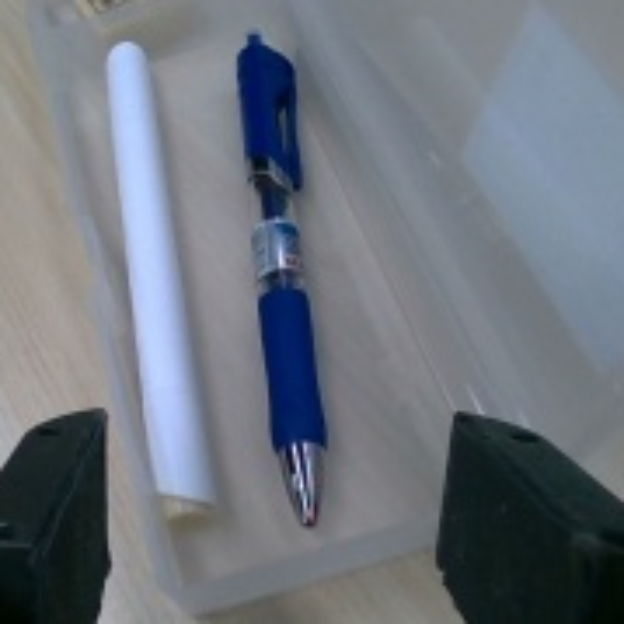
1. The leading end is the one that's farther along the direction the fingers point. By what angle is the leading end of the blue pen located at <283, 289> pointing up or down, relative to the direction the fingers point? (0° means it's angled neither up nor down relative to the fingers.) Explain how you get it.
Ends: upper <261, 32>; lower <303, 525>
Axis, lower to upper (right, down, forward): [-0.09, -0.83, 0.55]
Fingers: [-0.14, -0.17, 0.97]
Result: 46° up.
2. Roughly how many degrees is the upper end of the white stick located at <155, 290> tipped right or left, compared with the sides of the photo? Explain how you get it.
Ends: upper <124, 43>; lower <184, 515>
Result: 7° left.
